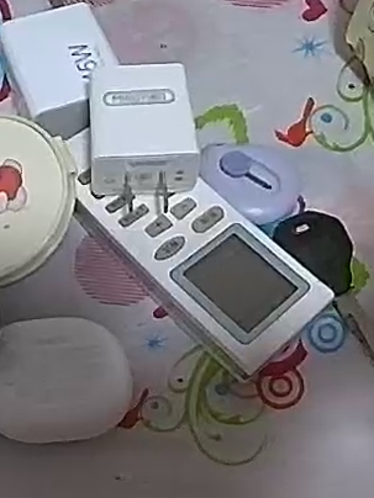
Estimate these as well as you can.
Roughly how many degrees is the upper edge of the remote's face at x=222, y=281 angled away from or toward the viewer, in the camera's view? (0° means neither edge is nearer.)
25 degrees away
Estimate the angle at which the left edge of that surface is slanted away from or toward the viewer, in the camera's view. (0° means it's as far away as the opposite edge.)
8 degrees toward
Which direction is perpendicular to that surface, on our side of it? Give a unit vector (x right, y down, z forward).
(0.09, -0.46, -0.88)
